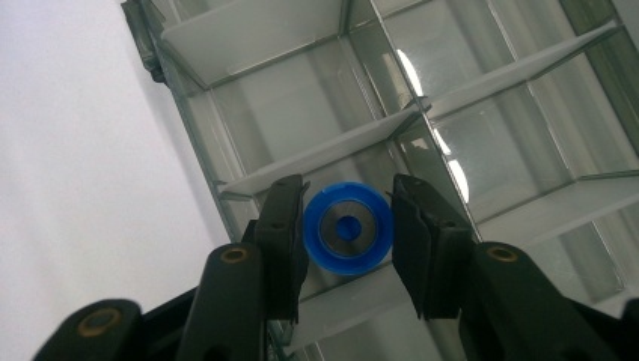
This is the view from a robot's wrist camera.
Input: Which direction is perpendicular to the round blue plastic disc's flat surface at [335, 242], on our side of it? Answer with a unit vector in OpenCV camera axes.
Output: [-0.02, -0.04, -1.00]
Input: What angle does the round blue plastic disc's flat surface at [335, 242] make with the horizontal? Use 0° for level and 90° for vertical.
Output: 3°.
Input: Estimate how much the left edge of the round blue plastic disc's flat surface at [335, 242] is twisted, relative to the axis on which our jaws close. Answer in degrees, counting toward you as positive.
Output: -2
